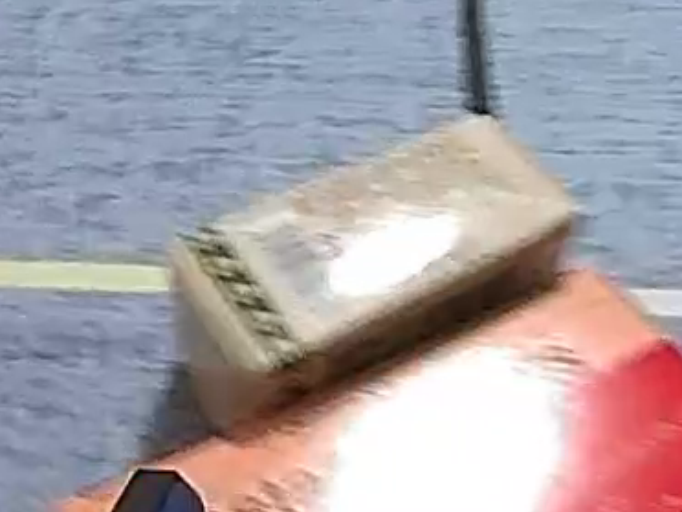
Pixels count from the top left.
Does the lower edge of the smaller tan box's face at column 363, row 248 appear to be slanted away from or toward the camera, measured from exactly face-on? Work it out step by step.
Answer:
Normal (right, down, forward): (0.07, -0.64, -0.77)
Result: Toward the camera.
